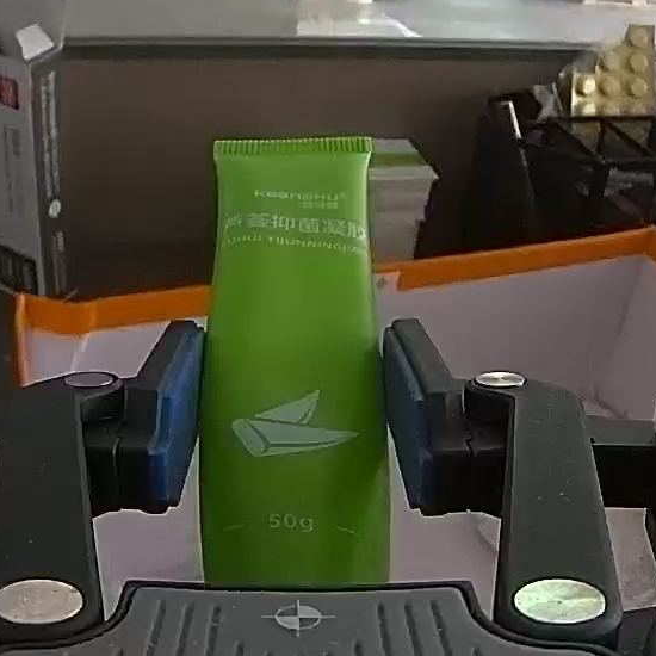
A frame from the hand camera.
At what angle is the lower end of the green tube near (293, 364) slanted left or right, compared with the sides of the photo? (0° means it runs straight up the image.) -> right by 1 degree
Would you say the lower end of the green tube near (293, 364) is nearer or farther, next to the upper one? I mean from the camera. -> nearer
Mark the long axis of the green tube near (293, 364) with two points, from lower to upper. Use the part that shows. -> (296, 587) and (291, 139)
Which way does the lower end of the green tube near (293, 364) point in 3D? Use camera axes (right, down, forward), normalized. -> [0.02, 0.97, -0.24]
